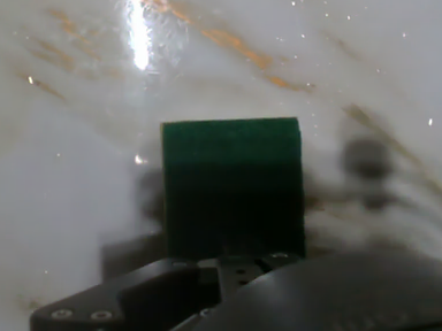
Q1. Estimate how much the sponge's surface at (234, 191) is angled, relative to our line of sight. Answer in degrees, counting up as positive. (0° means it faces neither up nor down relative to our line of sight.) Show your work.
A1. Normal (right, down, forward): x=0.10, y=0.10, z=-0.99
Result: -9

